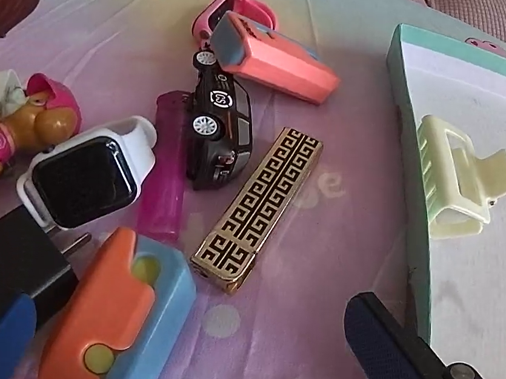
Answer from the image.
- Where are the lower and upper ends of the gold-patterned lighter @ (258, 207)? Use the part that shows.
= (208, 281) and (306, 132)
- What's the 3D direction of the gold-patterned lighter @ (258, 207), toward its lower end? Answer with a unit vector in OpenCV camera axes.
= [-0.49, 0.72, -0.49]
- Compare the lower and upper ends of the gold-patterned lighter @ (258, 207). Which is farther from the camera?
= the upper end
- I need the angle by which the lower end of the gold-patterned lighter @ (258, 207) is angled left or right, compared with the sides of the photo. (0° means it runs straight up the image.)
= left by 33°
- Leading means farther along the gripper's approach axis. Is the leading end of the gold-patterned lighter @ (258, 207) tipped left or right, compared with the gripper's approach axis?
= right
